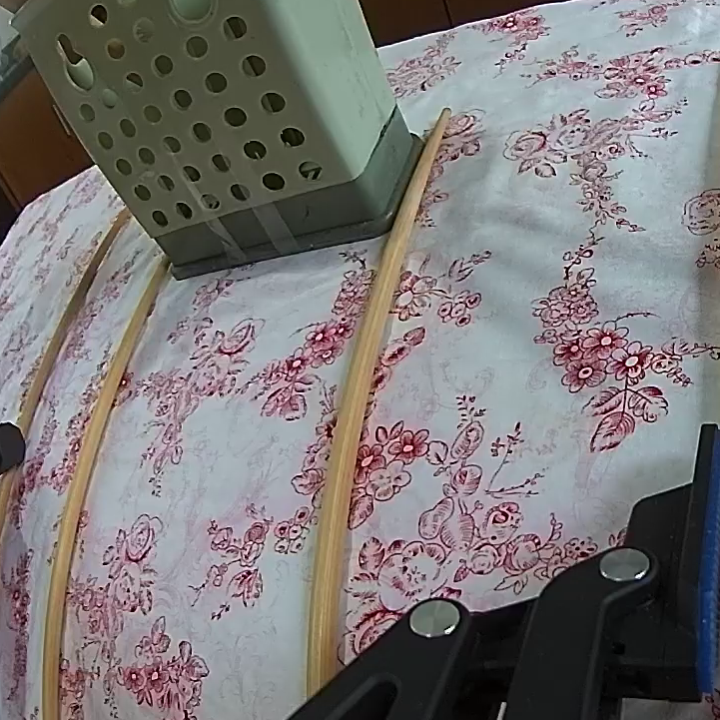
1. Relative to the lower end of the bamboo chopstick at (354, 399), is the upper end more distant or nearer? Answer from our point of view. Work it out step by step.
Ends: upper (446, 109); lower (321, 698)
Axis, lower to upper (right, down, forward): x=0.23, y=-0.82, z=0.53
Result: More distant
